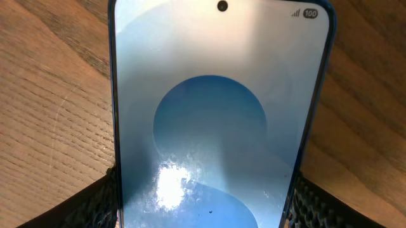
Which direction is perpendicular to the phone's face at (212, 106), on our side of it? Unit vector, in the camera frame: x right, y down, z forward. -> [-0.04, 0.29, -0.96]
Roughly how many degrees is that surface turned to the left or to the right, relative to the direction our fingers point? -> 2° left
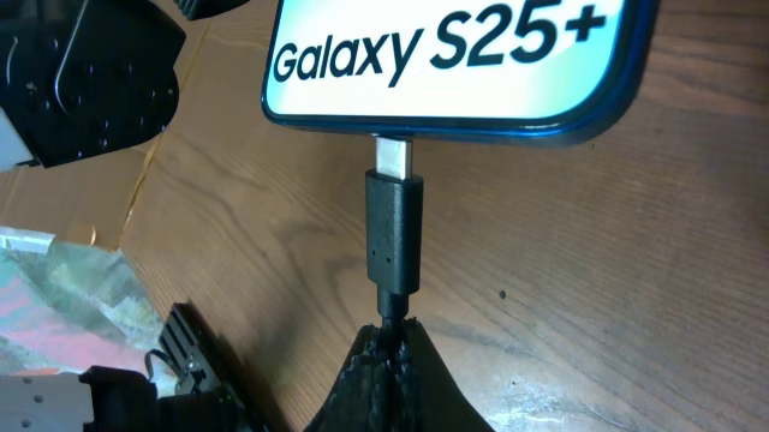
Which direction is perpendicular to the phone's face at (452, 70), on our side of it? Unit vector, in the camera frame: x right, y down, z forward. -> [-0.61, -0.11, -0.79]
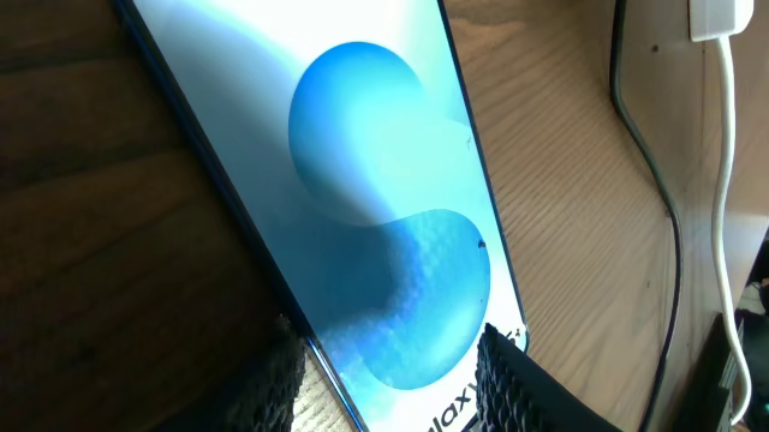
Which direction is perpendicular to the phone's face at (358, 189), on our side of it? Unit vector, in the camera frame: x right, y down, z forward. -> [0.59, 0.10, -0.80]
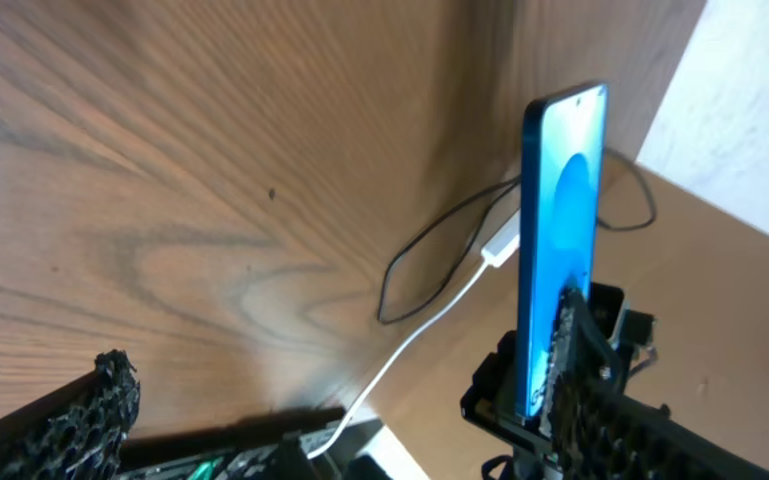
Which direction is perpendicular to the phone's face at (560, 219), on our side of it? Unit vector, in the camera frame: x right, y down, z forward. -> [0.71, 0.22, -0.67]
